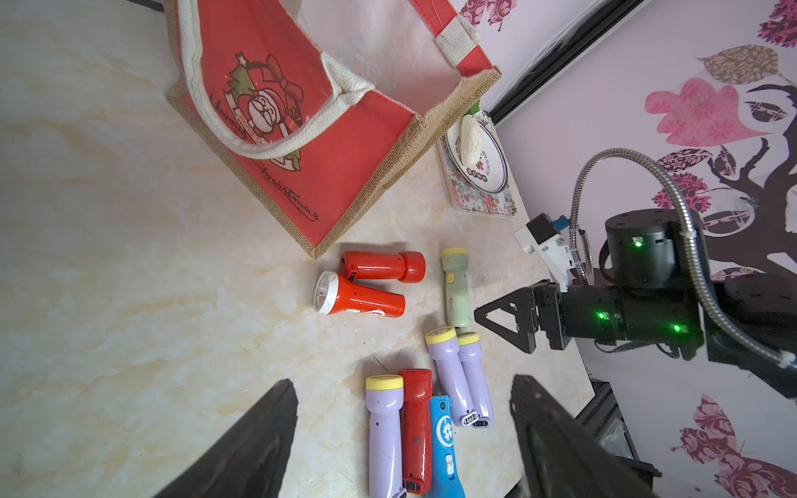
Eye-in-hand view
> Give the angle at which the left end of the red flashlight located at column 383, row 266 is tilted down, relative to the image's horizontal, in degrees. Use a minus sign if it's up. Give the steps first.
Ends: left column 340, row 264; right column 425, row 268
Result: -2
